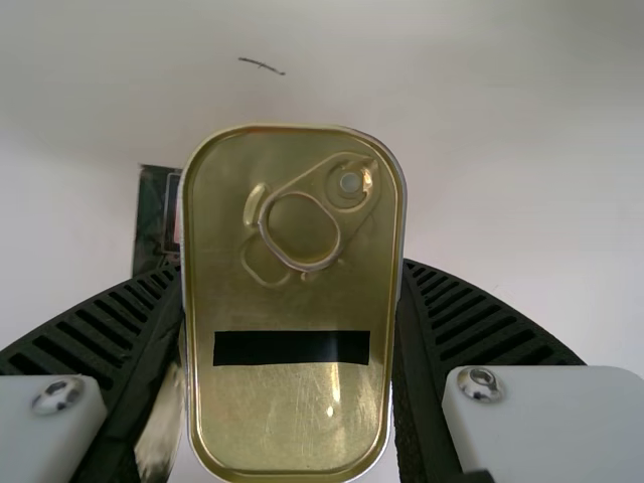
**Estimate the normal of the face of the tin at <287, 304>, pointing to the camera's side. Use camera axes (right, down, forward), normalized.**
(0.09, 0.13, -0.99)

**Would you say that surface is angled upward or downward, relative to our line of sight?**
Downward

